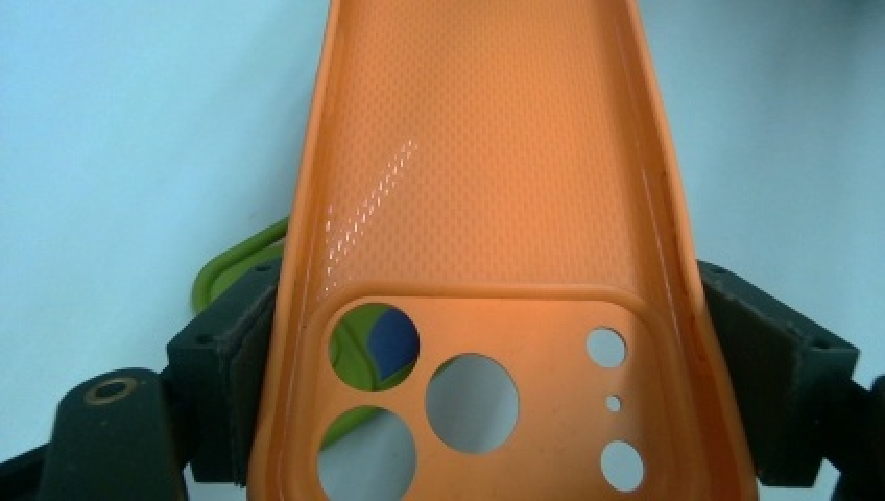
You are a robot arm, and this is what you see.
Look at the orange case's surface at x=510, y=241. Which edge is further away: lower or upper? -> upper
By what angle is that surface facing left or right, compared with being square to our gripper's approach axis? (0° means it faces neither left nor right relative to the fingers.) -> right by 3 degrees
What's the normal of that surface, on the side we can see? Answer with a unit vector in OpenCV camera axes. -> (0.04, -0.42, -0.91)
